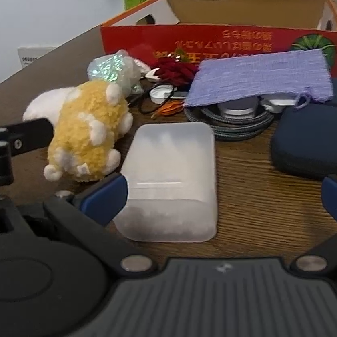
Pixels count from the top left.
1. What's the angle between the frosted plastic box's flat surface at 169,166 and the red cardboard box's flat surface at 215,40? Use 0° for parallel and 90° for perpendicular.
86 deg
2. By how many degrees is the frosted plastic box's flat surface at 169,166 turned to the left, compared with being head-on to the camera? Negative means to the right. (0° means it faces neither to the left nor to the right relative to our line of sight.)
11
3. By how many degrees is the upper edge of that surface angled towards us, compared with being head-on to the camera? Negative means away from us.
-49
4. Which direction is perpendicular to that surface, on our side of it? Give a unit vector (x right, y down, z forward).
(-0.13, -0.74, -0.66)
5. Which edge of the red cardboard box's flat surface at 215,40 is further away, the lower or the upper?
The lower edge
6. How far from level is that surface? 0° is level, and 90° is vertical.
88 deg
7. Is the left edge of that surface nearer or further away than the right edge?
Further away
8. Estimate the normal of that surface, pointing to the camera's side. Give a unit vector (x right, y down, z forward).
(-0.35, 0.70, -0.62)
